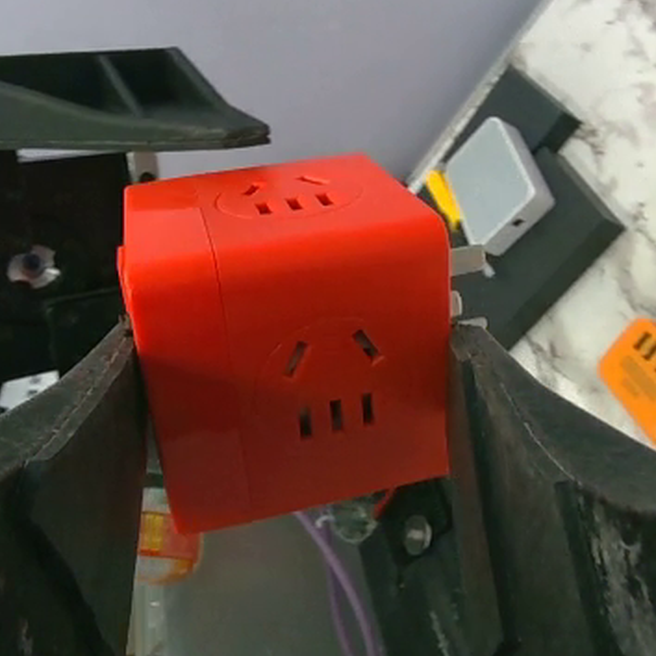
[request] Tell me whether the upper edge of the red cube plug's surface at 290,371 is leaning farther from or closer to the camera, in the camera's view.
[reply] Closer
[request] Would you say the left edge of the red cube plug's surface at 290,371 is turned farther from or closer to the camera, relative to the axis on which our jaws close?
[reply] Closer
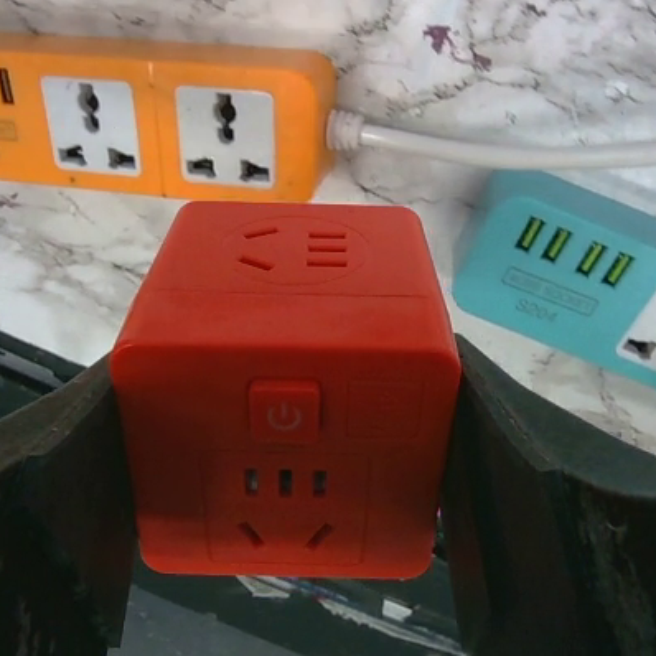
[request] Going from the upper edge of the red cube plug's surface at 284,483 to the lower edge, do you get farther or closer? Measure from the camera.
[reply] Farther
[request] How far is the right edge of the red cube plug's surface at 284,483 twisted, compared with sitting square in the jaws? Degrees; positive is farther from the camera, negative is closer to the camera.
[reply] 0
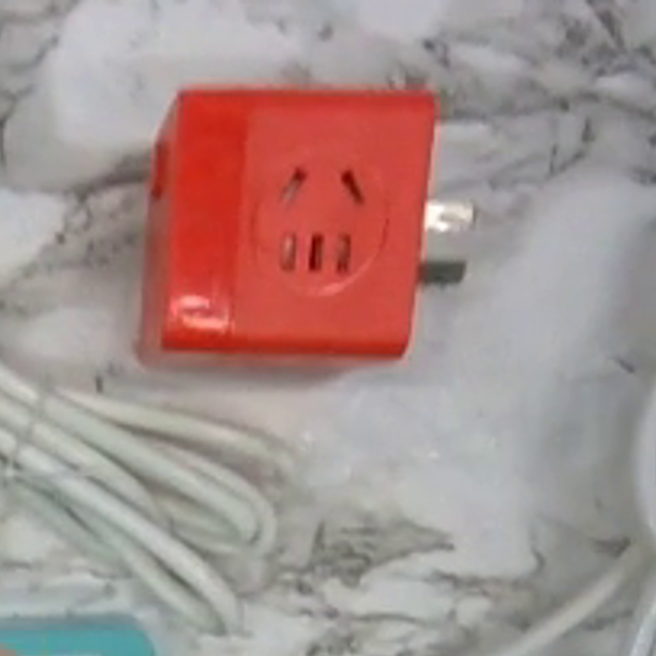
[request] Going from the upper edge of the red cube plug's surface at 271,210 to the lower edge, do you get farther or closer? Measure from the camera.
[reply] Closer
